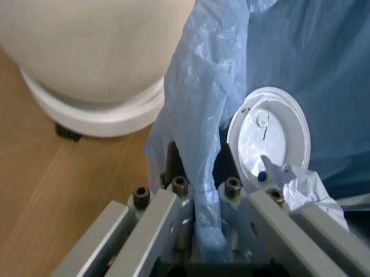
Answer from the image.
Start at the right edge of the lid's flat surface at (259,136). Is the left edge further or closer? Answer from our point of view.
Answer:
Closer.
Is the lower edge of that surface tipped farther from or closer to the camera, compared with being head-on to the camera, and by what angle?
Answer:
1° closer to the camera.
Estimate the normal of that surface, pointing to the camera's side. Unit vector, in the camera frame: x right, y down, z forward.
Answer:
x=0.33, y=-0.01, z=-0.94
